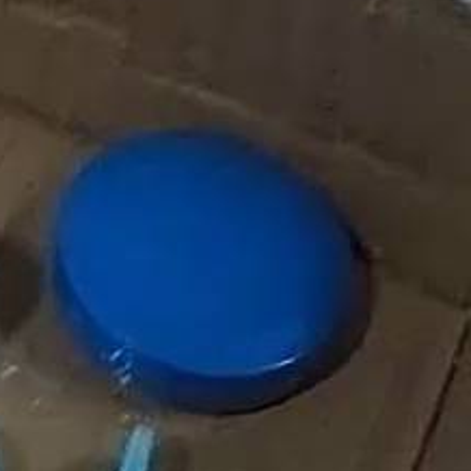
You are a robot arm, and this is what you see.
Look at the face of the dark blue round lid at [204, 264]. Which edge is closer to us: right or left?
left

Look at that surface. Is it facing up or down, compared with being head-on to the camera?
up

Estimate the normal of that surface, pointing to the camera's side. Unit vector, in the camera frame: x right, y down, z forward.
[0.16, -0.58, -0.80]

